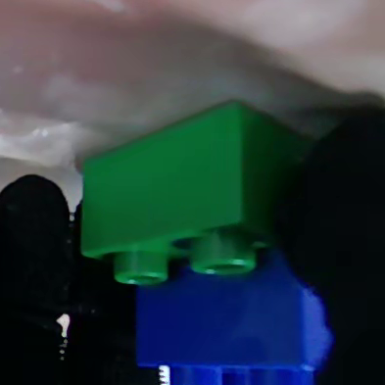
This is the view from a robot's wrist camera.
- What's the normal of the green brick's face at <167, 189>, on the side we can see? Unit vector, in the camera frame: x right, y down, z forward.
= x=-0.53, y=-0.20, z=-0.83
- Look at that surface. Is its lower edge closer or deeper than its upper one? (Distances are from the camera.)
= closer
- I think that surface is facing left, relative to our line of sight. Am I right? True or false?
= true
